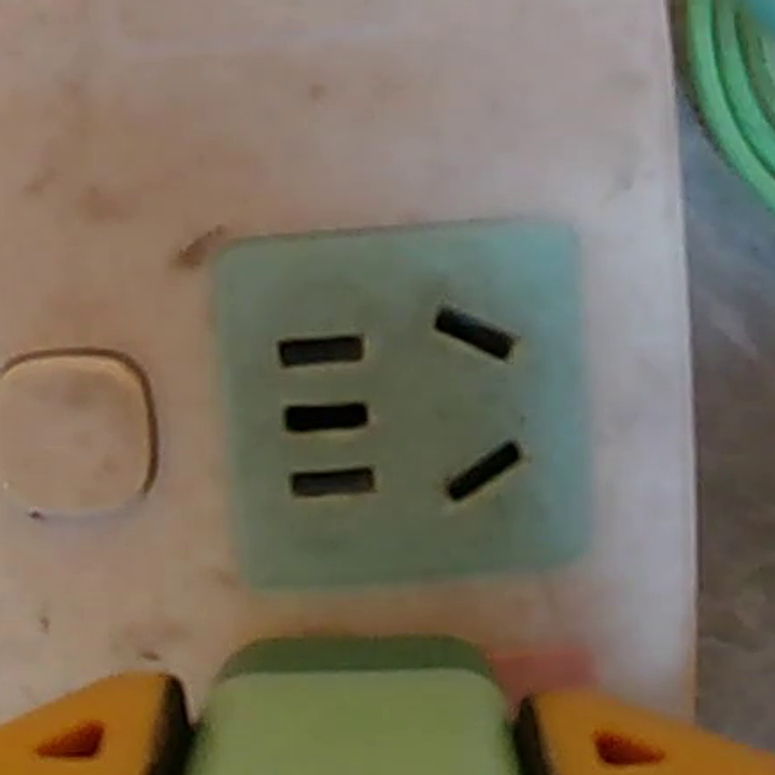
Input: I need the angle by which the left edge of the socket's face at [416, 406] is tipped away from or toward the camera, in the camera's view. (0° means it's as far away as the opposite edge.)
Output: 7° toward the camera
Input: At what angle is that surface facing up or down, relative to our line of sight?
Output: 10° down
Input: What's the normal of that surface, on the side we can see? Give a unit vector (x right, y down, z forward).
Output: x=0.09, y=0.16, z=-0.98
